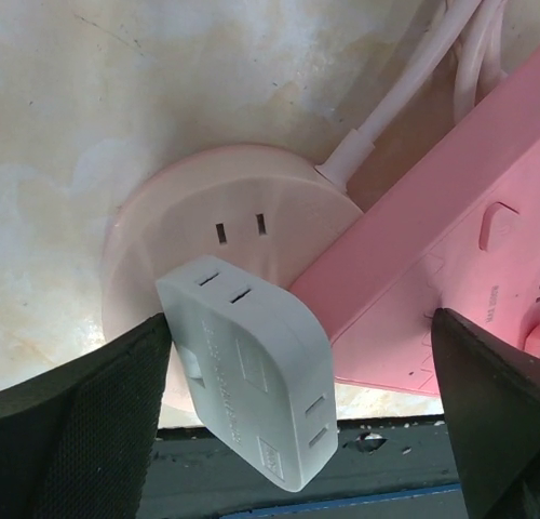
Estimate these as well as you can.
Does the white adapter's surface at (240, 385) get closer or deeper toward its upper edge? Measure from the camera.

Closer.

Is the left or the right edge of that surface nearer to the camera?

Right.

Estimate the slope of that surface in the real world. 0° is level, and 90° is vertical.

58 deg.

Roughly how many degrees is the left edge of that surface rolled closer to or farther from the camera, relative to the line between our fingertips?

40 deg farther.

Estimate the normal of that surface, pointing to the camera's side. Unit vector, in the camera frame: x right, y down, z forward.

[-0.69, 0.40, -0.60]

